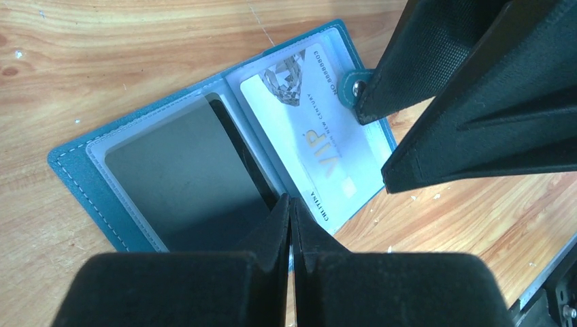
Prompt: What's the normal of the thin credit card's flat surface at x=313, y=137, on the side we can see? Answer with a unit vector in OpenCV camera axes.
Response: (0.47, -0.04, -0.88)

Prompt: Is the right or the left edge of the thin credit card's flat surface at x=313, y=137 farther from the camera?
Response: Right.

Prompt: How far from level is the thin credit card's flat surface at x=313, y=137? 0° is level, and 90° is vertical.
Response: 1°.

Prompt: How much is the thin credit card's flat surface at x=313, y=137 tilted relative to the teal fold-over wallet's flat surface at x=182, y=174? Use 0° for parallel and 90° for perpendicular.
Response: 2°.

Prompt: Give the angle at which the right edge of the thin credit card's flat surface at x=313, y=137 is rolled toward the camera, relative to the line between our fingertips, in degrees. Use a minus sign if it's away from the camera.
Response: -30

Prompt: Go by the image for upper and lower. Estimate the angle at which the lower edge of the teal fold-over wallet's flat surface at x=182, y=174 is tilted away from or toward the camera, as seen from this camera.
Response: 0°.

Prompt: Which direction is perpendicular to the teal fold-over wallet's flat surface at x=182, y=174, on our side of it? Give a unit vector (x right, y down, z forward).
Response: (0.45, -0.03, -0.89)

